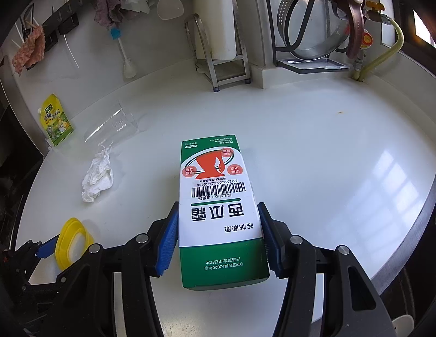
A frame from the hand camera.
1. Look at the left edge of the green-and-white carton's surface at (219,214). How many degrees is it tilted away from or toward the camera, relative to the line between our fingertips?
5 deg away
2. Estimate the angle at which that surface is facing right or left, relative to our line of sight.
5 deg left
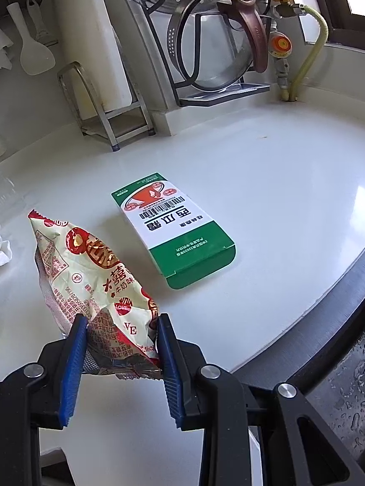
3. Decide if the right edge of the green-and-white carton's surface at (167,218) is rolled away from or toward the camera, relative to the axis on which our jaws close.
Toward
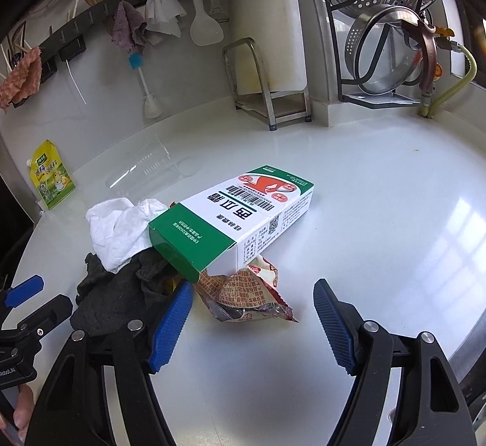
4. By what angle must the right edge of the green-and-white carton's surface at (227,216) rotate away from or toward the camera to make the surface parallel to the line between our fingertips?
Turn it 5 deg toward the camera
